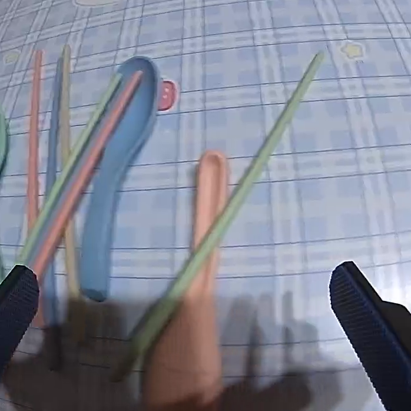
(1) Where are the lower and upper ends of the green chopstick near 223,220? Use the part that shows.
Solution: 112,380 and 322,52
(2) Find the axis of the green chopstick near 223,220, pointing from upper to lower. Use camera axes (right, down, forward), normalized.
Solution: [-0.53, 0.81, -0.24]
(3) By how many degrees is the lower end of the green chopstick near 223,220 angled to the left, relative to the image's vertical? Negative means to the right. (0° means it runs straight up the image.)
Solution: 33
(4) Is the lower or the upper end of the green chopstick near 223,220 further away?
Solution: upper
